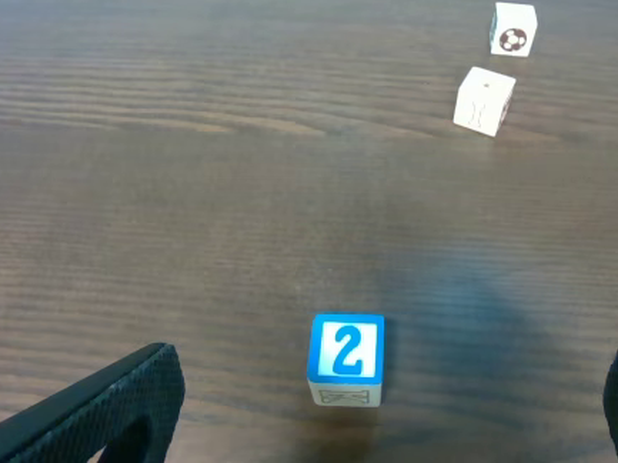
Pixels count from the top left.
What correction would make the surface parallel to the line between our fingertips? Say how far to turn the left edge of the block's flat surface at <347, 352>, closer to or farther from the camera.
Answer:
Turn it closer to the camera by 1°
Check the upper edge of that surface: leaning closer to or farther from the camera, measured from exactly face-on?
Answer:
Farther
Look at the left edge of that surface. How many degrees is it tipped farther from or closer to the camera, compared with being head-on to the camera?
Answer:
Farther by 5°
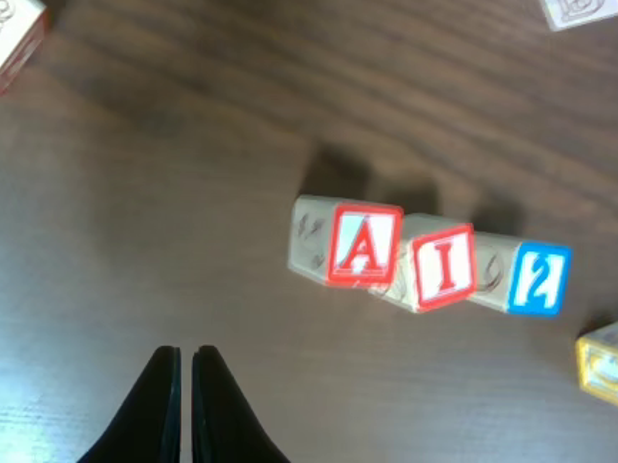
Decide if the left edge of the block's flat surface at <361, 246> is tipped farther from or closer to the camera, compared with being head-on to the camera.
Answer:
Closer
